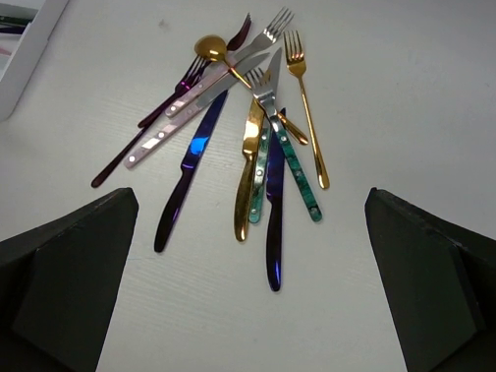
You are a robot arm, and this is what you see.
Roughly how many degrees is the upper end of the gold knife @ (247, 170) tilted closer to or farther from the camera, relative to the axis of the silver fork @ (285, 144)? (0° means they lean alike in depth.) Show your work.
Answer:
Ends: upper (257, 101); lower (237, 241)
Axis, lower to upper (right, down, forward): x=0.14, y=-0.97, z=0.22
Other ends: upper (253, 69); lower (318, 221)
Other axis, lower to upper: x=-0.34, y=-0.90, z=0.28
Result: 3° closer.
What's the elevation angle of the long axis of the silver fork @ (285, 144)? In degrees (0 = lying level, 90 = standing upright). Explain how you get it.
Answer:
Ends: lower (318, 221); upper (253, 69)
Axis, upper to lower (right, down, forward): x=0.34, y=0.90, z=-0.28
Up: x=-0.08, y=-0.26, z=-0.96
Result: 1°.
